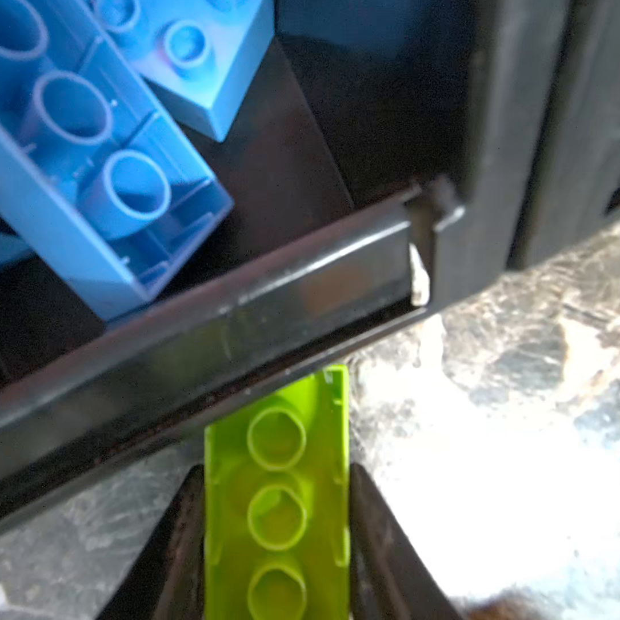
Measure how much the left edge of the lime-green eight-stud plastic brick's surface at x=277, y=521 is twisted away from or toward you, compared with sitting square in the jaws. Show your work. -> Normal (right, down, forward): x=0.05, y=-0.05, z=-1.00
Line between the fingertips: x=0.99, y=-0.01, z=0.10
Result: 3 degrees away from me
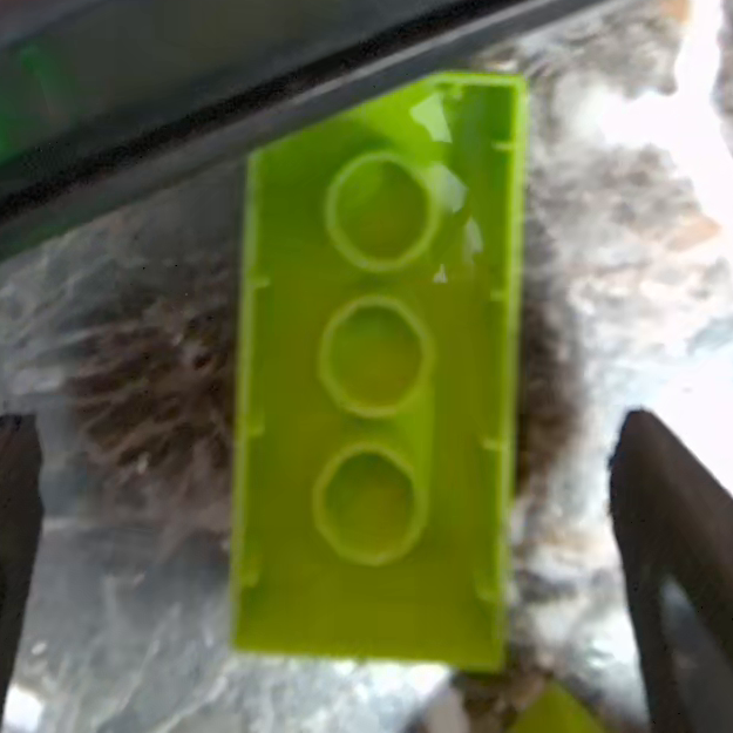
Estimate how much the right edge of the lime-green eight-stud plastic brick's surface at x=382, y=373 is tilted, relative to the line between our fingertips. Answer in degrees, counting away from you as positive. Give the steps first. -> Normal (right, down, forward): x=0.03, y=0.36, z=-0.93
Line between the fingertips: x=1.00, y=-0.02, z=0.07
Result: -2
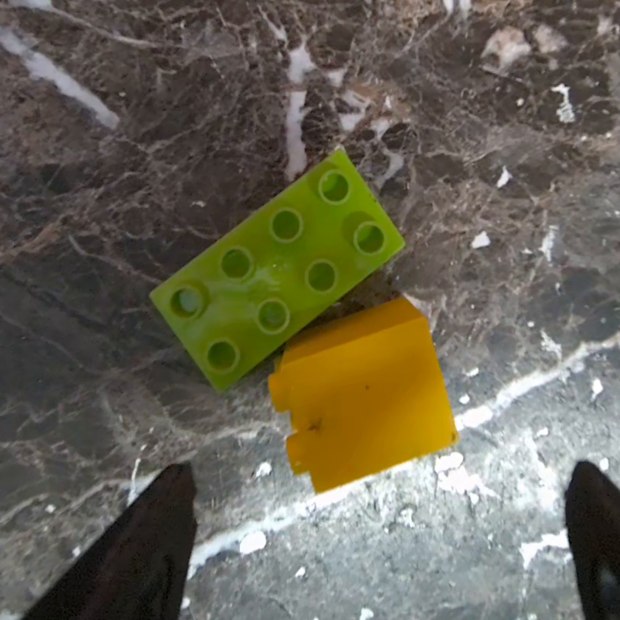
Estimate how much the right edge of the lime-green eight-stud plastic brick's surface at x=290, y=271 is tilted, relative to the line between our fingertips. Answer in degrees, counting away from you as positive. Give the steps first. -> Normal (right, down, forward): x=-0.02, y=0.18, z=-0.98
Line between the fingertips: x=0.99, y=0.01, z=-0.11
Result: 6
